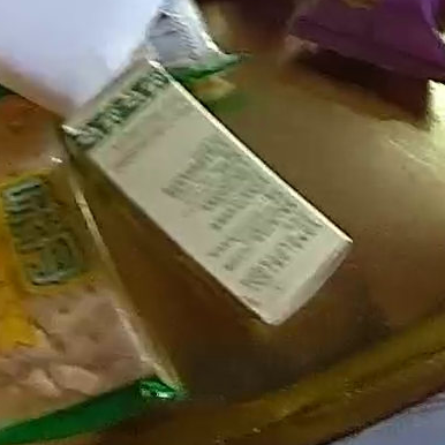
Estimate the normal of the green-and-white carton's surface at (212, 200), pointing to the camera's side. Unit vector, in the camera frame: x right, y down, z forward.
[0.17, -0.07, -0.98]
